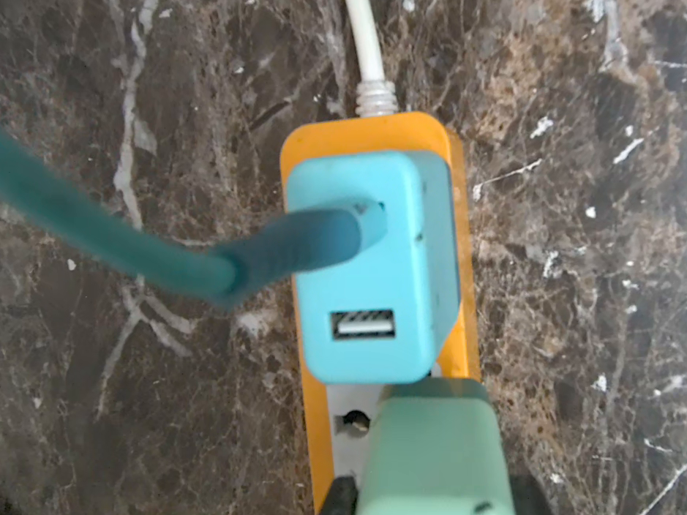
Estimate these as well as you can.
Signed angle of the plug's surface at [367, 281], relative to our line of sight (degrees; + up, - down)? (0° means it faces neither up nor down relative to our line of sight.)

-14

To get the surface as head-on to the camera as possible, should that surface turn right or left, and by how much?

turn it 14 deg right

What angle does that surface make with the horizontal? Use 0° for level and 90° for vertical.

4 deg

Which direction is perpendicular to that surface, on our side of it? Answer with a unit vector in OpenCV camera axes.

[-0.28, 0.19, -0.94]

